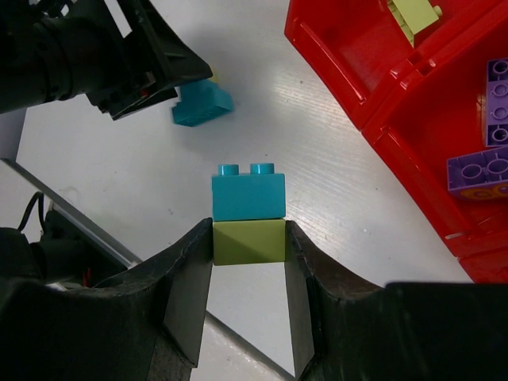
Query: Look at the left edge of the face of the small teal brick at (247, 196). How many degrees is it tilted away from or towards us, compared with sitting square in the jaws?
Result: towards us by 7°
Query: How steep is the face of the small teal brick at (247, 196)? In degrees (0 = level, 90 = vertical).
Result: 34°
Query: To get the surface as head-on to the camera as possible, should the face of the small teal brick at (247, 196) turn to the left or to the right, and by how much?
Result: turn it to the left by 4°
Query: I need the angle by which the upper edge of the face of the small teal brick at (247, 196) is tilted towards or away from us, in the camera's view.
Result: 0°
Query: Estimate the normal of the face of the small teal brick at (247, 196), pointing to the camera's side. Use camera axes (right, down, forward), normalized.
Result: x=0.09, y=-0.01, z=-1.00
